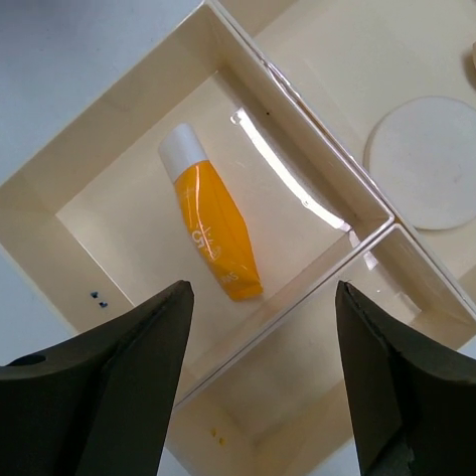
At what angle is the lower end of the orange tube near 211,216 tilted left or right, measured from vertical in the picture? right by 24 degrees
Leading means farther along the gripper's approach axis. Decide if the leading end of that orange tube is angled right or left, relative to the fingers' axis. left
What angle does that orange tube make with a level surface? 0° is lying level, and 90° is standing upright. 0 degrees
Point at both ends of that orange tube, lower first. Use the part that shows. 248,300 and 172,127
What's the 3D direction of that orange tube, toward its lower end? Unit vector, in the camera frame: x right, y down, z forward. [0.40, 0.91, -0.06]
